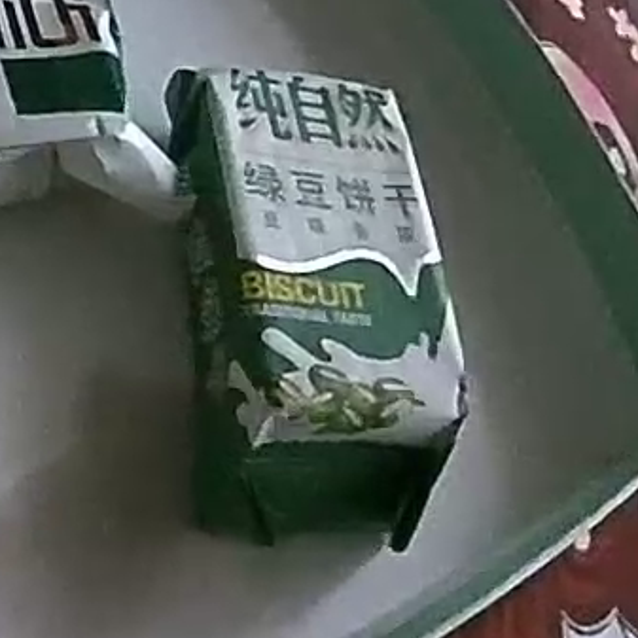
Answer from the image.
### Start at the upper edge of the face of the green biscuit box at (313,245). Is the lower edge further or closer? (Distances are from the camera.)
Closer

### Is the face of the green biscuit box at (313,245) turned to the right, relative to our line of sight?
Yes

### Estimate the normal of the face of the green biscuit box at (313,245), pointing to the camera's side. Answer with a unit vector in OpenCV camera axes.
x=0.47, y=-0.47, z=-0.75

